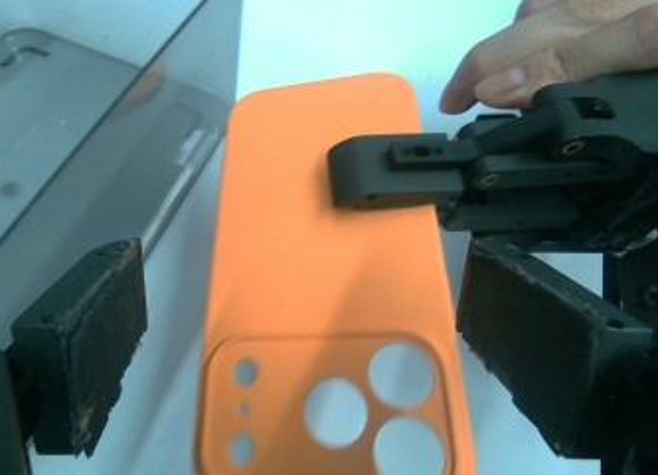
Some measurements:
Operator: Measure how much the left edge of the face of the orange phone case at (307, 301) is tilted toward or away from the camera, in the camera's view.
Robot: 0 degrees.
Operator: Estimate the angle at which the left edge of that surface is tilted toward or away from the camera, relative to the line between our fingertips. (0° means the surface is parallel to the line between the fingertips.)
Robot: Away by 5 degrees.
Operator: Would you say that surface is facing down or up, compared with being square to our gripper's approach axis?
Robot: Up.
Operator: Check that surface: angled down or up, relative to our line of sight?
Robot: Up.
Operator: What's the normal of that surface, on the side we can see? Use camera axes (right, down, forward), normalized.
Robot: x=0.04, y=-0.44, z=-0.90
